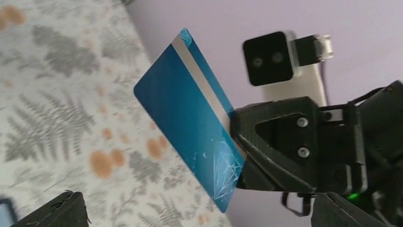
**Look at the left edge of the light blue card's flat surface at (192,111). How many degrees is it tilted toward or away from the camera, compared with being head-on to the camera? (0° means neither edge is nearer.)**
42 degrees toward

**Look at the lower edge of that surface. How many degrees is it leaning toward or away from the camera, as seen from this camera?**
7 degrees toward

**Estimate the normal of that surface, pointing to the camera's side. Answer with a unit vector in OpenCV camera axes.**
x=0.69, y=-0.08, z=-0.72

